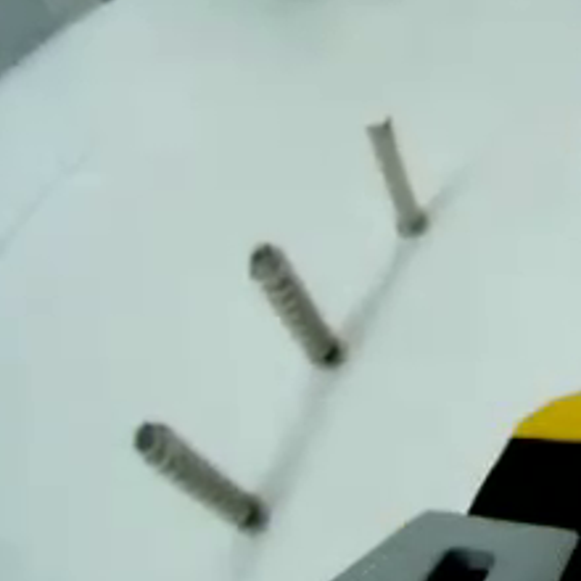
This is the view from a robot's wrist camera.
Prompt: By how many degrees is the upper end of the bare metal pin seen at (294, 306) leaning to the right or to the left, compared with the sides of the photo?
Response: To the left by 33°

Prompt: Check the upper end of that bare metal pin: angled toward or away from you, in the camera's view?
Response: Toward me

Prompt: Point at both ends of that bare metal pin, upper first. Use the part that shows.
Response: (258, 246) and (334, 364)

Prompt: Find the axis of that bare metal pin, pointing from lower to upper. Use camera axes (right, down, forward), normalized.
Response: x=-0.41, y=-0.64, z=-0.65

